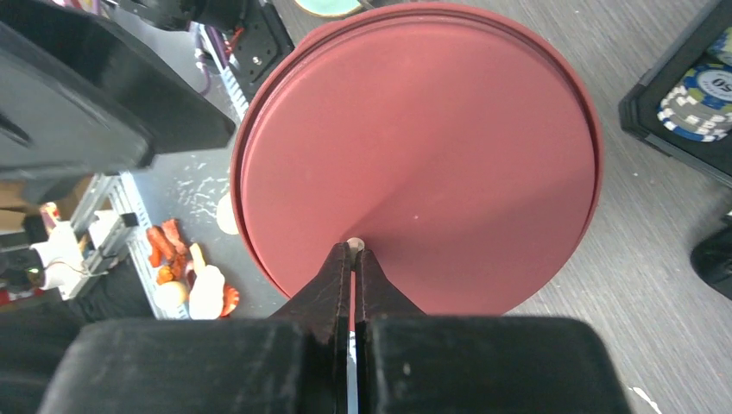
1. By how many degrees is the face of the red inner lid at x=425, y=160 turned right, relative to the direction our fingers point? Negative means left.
-2
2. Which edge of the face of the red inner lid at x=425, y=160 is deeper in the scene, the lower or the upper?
lower
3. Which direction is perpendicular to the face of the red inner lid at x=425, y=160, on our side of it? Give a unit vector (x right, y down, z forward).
[-0.03, 0.44, -0.90]
